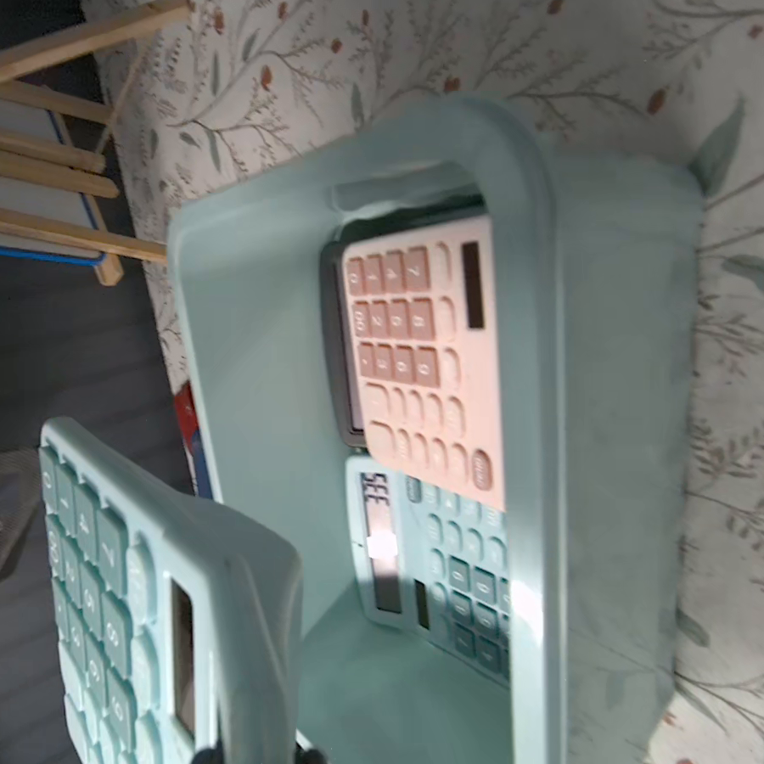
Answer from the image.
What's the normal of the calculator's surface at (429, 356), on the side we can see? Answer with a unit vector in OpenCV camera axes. x=-0.79, y=0.23, z=-0.57
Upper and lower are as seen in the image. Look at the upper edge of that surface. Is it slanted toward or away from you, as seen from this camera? toward me
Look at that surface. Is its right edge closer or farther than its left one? closer
